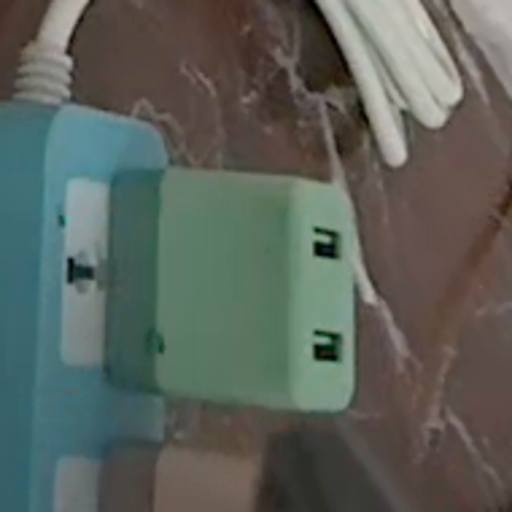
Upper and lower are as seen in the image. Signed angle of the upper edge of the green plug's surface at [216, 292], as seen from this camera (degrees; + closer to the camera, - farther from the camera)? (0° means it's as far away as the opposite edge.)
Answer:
-2
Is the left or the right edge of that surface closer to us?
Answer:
Right
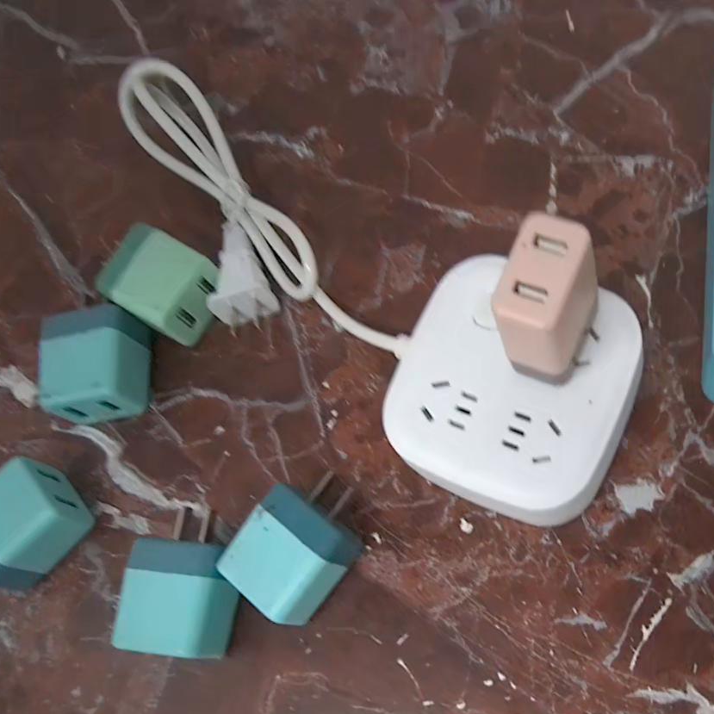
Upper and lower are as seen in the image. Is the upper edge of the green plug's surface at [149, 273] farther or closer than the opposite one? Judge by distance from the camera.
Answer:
Farther
